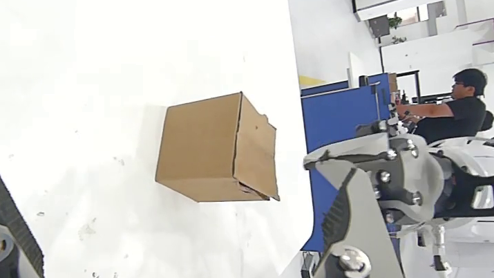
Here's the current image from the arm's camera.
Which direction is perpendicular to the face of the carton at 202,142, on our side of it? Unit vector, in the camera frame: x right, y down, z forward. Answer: (-0.38, -0.39, -0.84)
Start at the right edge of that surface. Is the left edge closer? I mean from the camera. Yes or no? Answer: No
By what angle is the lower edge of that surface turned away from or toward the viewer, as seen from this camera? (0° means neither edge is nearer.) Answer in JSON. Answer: {"direction": "toward", "degrees": 26}
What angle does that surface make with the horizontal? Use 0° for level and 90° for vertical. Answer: 88 deg
